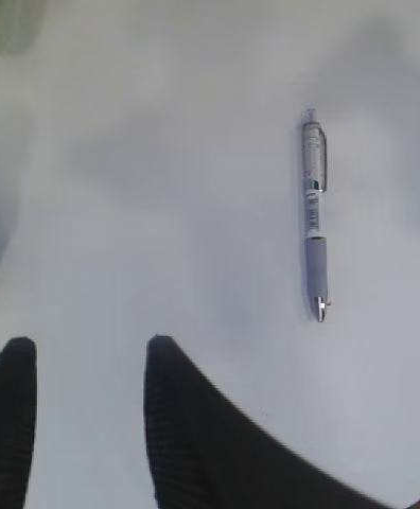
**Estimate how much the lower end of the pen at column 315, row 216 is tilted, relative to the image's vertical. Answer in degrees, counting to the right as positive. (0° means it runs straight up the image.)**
1

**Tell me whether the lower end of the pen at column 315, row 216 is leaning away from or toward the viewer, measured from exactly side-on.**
Toward

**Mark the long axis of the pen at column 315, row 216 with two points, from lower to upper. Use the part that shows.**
column 317, row 321 and column 314, row 109

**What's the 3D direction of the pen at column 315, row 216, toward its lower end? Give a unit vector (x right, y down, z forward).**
(-0.03, 0.98, -0.20)

